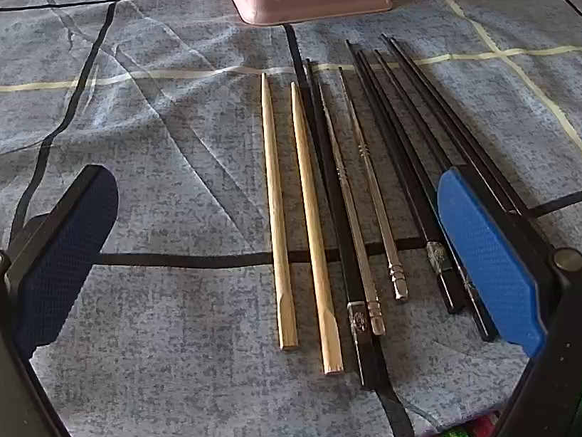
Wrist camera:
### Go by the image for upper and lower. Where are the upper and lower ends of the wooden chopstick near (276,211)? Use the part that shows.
(264,72) and (289,348)

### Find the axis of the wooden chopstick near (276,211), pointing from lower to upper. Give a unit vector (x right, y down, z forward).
[-0.09, -0.77, 0.63]

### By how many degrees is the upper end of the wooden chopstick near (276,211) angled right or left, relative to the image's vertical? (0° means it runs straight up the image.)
5° left.

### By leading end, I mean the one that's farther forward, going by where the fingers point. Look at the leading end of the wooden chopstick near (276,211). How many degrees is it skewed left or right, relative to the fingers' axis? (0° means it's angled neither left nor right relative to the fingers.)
4° left.

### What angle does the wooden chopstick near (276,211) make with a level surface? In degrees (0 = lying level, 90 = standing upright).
1°.

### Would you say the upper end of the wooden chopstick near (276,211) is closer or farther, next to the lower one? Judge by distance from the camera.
Farther.

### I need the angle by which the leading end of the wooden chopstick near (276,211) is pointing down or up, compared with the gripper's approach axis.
13° up.

